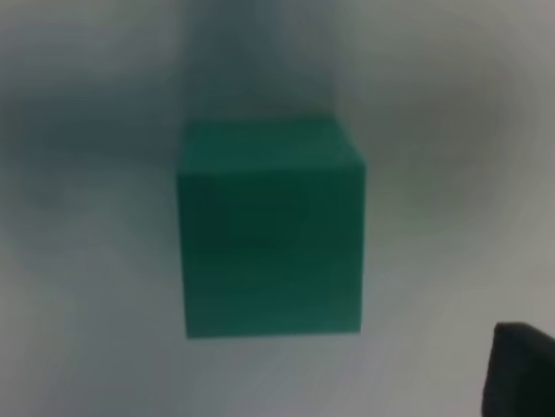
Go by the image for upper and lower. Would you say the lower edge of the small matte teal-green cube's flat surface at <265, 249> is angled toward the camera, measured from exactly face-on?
nope

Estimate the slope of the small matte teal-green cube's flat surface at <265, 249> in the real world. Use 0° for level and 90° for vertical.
2°

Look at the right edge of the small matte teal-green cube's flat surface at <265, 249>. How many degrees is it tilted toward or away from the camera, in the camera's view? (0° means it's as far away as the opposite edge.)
6° away

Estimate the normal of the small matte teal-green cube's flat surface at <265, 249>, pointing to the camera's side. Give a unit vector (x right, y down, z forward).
x=0.11, y=0.35, z=-0.93

